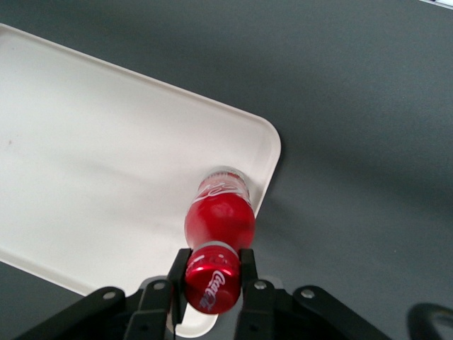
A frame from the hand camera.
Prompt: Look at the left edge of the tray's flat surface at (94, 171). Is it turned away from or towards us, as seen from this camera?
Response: away

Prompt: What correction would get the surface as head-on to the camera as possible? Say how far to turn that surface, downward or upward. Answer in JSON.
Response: {"turn": "up", "degrees": 3}

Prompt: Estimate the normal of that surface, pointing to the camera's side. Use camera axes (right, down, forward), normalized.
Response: (-0.08, 0.04, -1.00)

